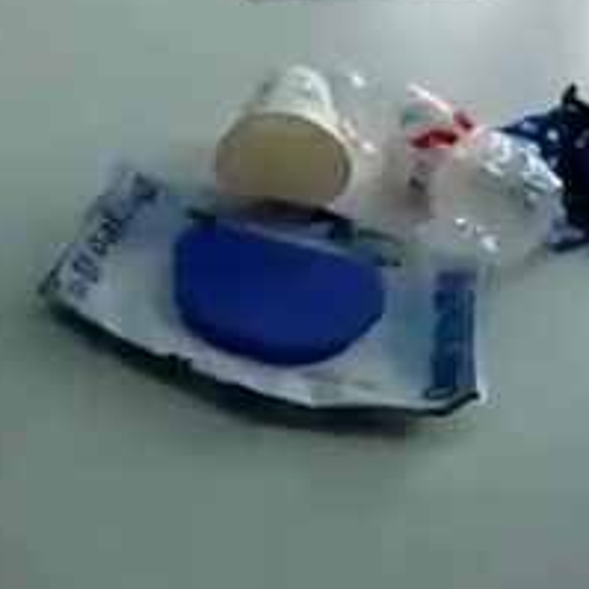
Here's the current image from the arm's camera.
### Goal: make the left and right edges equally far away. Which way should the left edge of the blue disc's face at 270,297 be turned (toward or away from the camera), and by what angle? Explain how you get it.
Normal (right, down, forward): x=0.11, y=-0.65, z=-0.76
Result: Turn it 7 degrees away from the camera.

